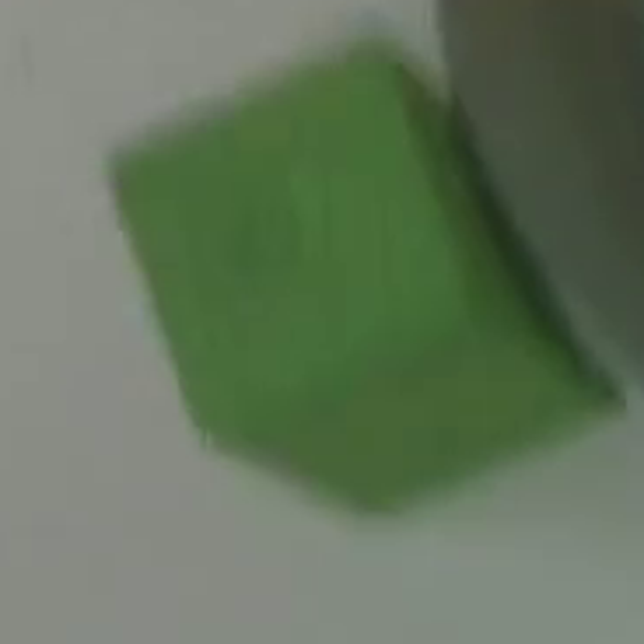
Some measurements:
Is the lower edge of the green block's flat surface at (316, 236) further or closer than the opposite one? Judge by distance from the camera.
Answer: Closer
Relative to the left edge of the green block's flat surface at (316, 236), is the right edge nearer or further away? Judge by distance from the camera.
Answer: Nearer
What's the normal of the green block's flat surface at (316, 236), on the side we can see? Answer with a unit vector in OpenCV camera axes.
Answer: (-0.48, -0.29, -0.83)
